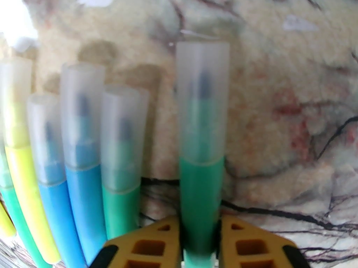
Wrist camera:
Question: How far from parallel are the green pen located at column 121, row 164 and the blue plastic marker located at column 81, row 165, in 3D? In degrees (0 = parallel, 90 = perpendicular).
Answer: 4°

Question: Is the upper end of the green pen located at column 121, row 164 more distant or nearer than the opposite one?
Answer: nearer

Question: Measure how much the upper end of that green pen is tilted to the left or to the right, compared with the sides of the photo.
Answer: right by 3°

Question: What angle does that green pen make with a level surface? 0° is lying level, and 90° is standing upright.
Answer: 9°

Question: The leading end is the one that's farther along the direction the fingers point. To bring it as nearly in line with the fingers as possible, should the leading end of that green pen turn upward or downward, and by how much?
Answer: turn it down by 69°

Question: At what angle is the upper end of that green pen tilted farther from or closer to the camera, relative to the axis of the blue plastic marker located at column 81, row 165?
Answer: farther by 2°

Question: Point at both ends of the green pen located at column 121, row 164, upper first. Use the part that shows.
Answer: column 128, row 86 and column 120, row 240

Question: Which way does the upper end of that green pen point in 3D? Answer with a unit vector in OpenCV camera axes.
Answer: x=0.15, y=-0.94, z=-0.30

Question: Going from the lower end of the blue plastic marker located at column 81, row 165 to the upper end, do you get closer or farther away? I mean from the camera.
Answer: closer

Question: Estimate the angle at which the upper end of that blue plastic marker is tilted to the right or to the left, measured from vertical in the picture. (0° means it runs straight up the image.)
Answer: left by 5°

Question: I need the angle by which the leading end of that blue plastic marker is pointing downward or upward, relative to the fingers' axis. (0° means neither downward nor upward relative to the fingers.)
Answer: up by 72°

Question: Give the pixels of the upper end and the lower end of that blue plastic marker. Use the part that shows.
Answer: column 81, row 63 and column 99, row 264

